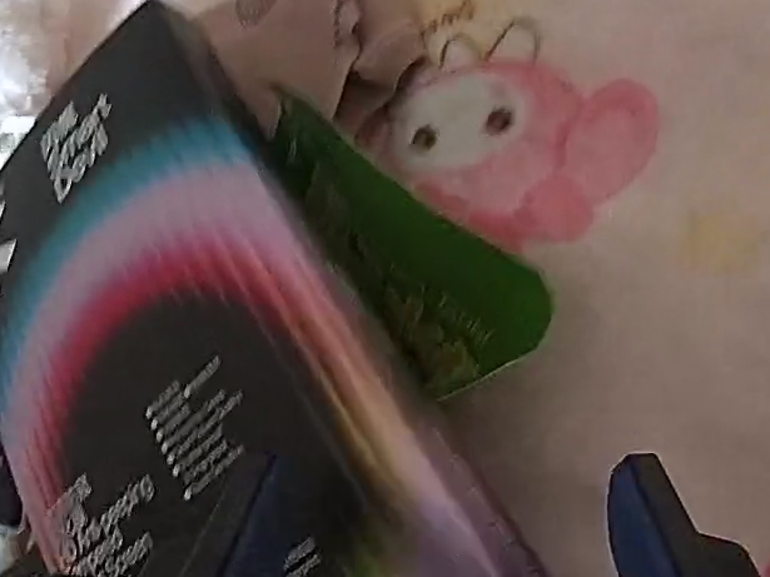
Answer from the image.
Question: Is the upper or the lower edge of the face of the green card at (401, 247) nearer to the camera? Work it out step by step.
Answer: Normal (right, down, forward): (-0.43, -0.12, -0.90)
Result: the lower edge

